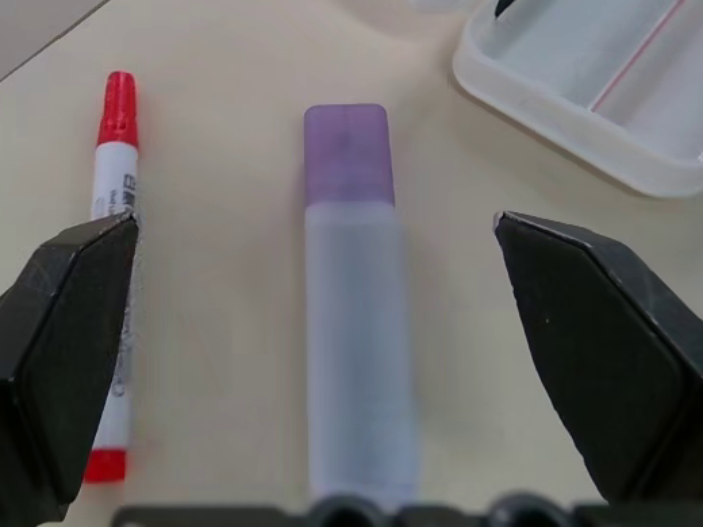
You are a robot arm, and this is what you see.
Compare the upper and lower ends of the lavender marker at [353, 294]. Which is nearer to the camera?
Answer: the lower end
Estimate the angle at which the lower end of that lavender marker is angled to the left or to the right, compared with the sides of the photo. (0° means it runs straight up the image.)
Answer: to the right by 2°
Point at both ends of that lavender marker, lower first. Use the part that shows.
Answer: [361, 508] and [345, 103]
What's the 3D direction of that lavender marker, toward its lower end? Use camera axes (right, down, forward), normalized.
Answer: [0.03, 0.98, -0.20]
